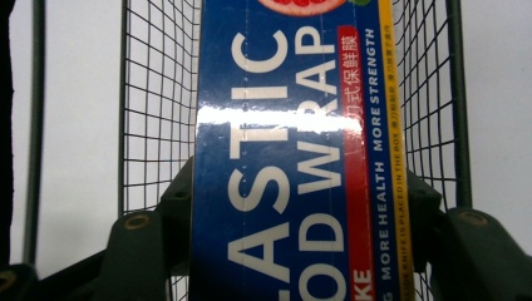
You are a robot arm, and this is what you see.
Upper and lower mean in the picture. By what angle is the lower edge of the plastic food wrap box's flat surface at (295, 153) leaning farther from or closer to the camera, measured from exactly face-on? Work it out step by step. Normal (right, down, forward): [-0.09, -0.10, -0.99]
Result: Closer by 5°.
